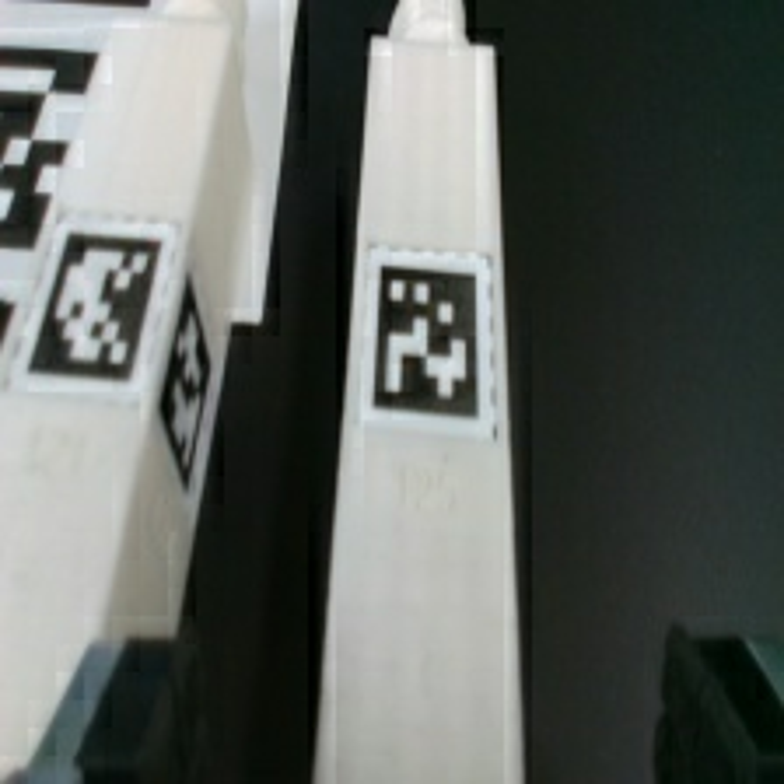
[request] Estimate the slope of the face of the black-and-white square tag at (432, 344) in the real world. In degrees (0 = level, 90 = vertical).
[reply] 1°
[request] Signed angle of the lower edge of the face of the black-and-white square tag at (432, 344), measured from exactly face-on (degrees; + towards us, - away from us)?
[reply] 38
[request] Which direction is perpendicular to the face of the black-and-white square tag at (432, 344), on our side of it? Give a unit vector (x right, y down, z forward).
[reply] x=0.00, y=-0.57, z=-0.82
